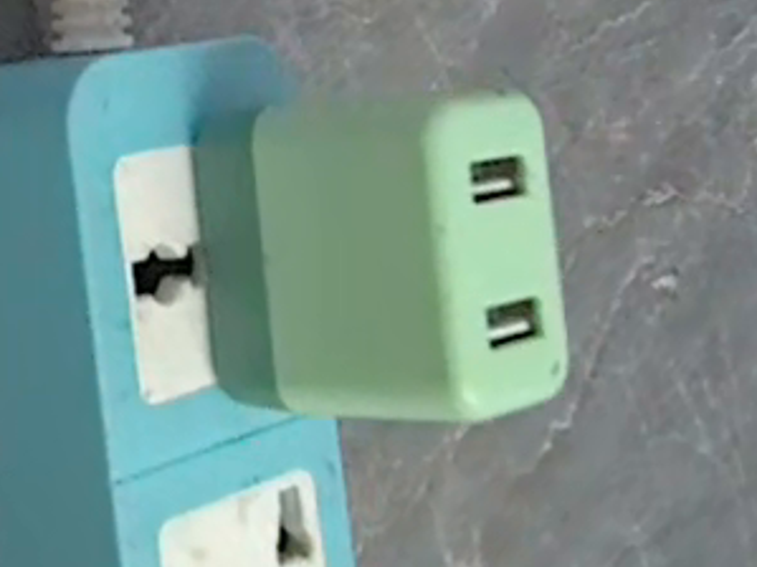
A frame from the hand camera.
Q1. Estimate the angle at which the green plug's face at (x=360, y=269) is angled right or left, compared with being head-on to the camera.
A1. Left by 36 degrees

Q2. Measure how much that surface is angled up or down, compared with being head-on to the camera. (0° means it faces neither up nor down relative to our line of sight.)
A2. Down by 15 degrees

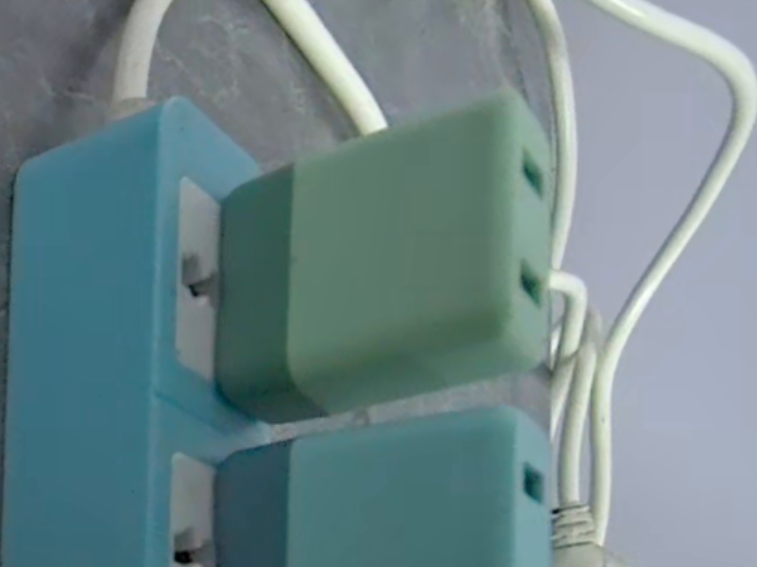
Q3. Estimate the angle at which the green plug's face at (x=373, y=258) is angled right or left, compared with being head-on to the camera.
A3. Left by 20 degrees

